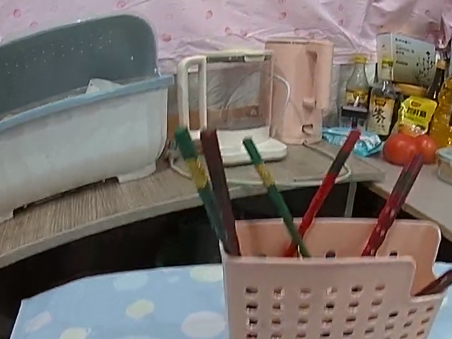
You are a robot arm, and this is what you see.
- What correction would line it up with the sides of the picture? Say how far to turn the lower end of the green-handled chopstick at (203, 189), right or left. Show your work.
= Ends: lower (228, 254); upper (179, 126)
Result: Turn it 21 deg left.
